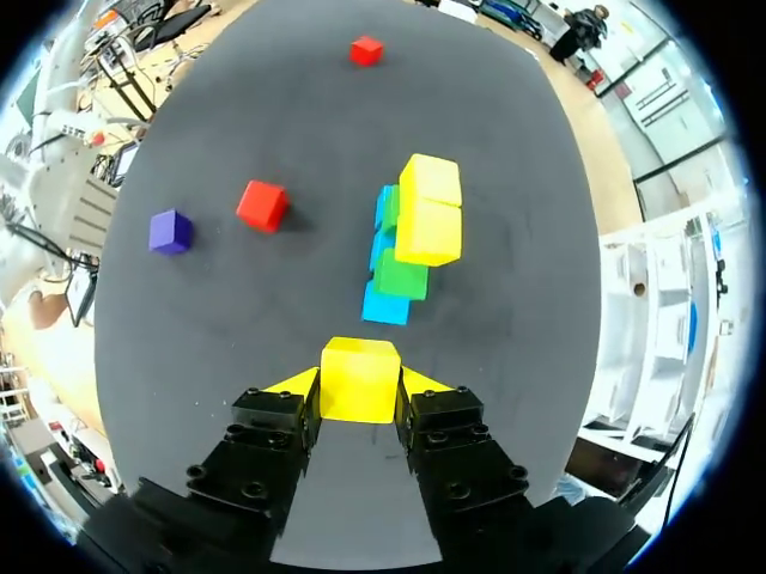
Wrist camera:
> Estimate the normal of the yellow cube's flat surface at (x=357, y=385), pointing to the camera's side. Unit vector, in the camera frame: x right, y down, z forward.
x=0.01, y=-0.08, z=-1.00
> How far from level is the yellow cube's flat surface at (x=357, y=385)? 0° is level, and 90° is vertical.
11 deg
